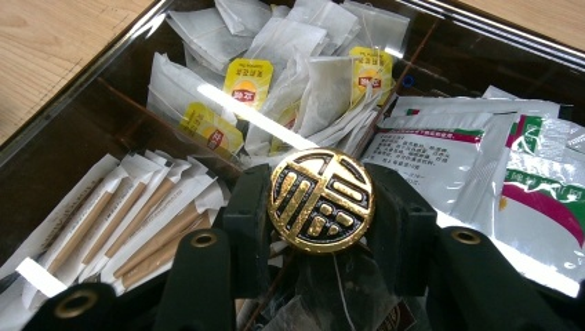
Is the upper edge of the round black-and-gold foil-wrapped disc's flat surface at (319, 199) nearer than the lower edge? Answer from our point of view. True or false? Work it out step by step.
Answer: Normal (right, down, forward): [-0.04, -0.32, -0.95]
Result: false
